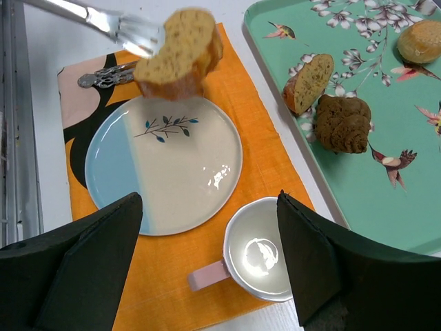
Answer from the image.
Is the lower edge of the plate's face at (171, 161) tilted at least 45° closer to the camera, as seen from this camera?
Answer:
No.
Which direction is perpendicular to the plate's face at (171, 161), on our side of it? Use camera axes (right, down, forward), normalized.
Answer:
[-0.04, -0.39, -0.92]
